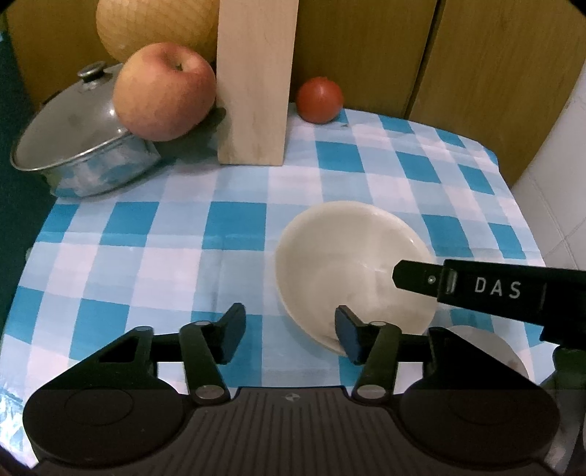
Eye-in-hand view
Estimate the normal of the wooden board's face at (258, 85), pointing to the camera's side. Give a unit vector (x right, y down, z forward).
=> (0.05, 0.67, -0.74)
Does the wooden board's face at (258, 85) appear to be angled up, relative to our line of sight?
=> no
